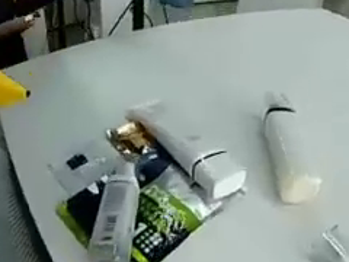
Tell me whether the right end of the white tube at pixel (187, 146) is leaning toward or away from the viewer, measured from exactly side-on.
toward

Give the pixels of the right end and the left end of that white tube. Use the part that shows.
(237, 192) and (137, 100)

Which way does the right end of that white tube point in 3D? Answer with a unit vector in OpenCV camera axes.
x=0.50, y=0.45, z=-0.74

